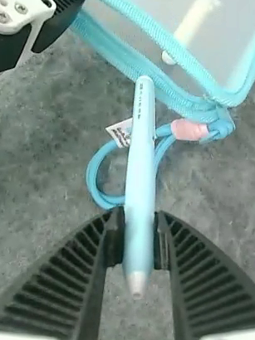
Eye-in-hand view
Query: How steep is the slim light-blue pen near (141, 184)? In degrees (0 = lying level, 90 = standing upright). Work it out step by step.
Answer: Ends: upper (146, 75); lower (135, 298)
Axis, lower to upper (right, down, forward): (0.06, -0.70, 0.71)
Up: (0.05, -0.14, -0.99)
Result: 38 deg.
